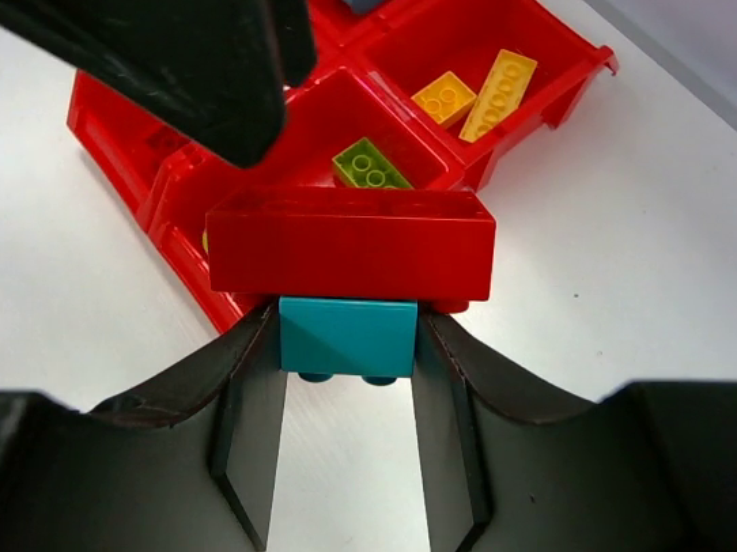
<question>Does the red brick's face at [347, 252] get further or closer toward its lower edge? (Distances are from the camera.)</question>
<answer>Further</answer>
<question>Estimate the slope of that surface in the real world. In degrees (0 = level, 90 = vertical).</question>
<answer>38°</answer>
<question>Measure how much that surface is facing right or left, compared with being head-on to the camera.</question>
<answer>3° left</answer>
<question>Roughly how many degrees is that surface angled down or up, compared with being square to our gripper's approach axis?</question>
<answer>34° up</answer>
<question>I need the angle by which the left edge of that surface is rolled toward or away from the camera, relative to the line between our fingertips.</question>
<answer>2° away from the camera</answer>
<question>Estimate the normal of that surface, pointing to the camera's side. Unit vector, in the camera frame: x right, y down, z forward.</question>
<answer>(-0.02, 0.35, -0.94)</answer>
